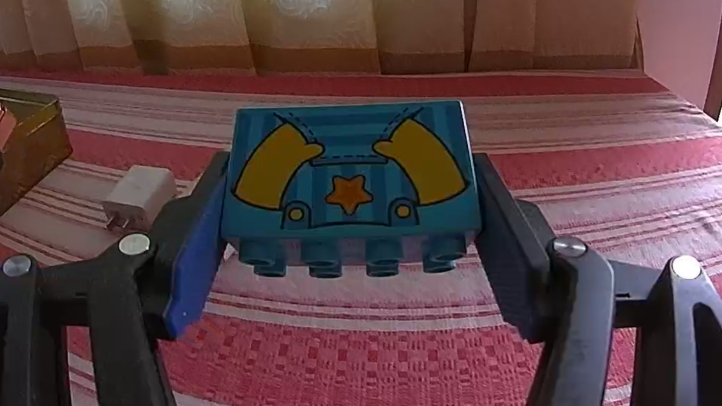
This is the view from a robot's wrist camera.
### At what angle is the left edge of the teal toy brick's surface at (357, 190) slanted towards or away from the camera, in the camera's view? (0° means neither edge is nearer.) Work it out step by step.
Normal (right, down, forward): (-0.02, -0.35, -0.94)
Result: 2° away from the camera

